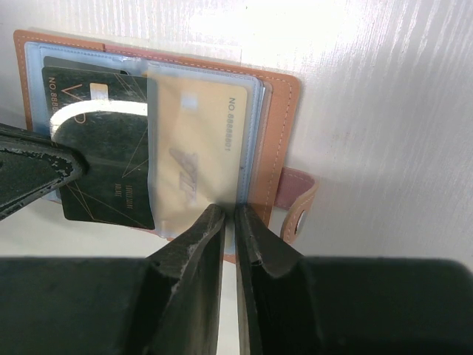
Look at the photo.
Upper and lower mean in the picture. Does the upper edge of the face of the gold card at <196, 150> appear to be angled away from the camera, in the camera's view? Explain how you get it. Normal (right, down, forward): x=-0.20, y=0.36, z=-0.91
Result: Nope.
